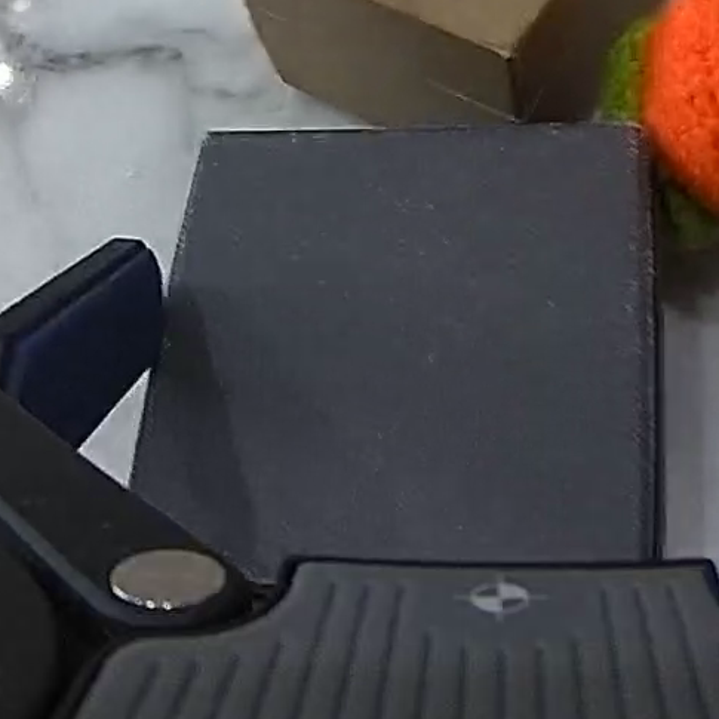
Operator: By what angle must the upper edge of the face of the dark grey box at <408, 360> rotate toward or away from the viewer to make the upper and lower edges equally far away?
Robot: Turn it toward the viewer by 21 deg.
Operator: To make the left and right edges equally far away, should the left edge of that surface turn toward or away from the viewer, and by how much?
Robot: Turn it toward the viewer by 12 deg.
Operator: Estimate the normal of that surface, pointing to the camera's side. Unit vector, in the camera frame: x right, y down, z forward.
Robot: [-0.23, -0.35, -0.91]
